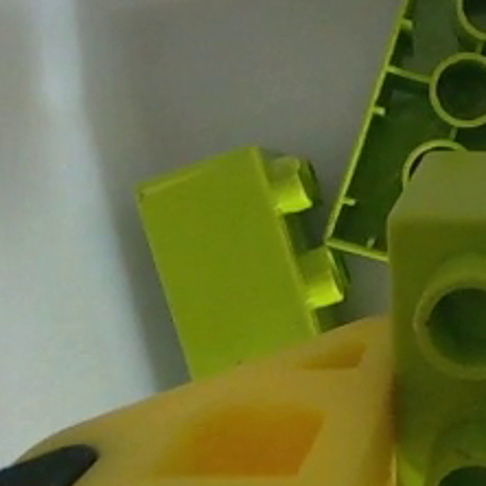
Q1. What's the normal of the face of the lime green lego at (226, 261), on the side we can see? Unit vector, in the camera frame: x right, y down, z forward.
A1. (-0.25, 0.06, -0.97)

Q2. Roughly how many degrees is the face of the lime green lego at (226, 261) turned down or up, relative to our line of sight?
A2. 4 degrees down

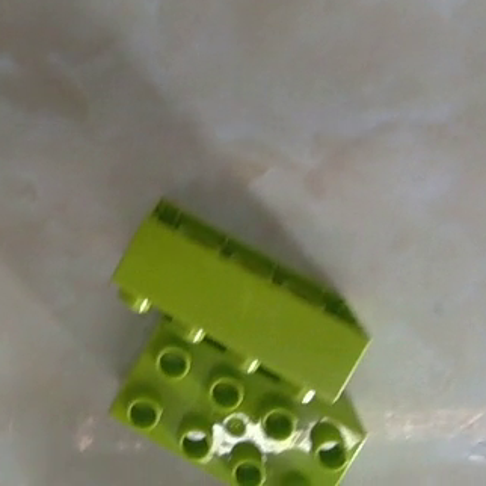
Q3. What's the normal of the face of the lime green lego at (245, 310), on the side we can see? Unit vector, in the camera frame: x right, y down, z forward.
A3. (0.02, 0.23, -0.97)

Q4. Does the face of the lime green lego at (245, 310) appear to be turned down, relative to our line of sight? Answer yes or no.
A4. Yes

